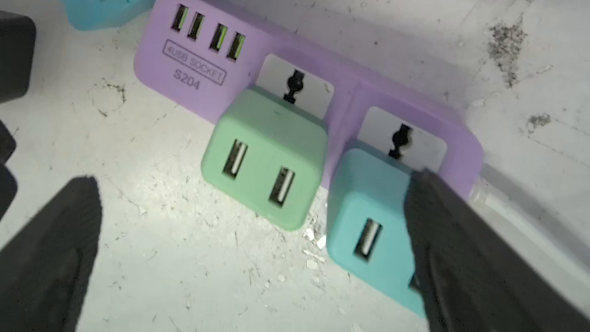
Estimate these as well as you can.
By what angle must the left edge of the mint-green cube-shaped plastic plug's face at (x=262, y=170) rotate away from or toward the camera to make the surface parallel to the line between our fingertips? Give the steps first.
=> Normal (right, down, forward): x=-0.08, y=0.35, z=-0.93
Line between the fingertips: x=0.99, y=-0.03, z=0.11
Result: Turn it 11 degrees toward the camera.
